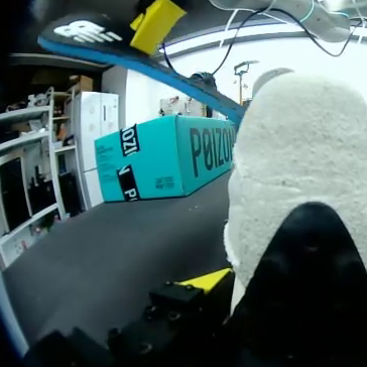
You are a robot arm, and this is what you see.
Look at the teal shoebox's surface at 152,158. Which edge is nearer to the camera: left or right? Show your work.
Normal (right, down, forward): x=-0.47, y=0.25, z=-0.85
Result: right
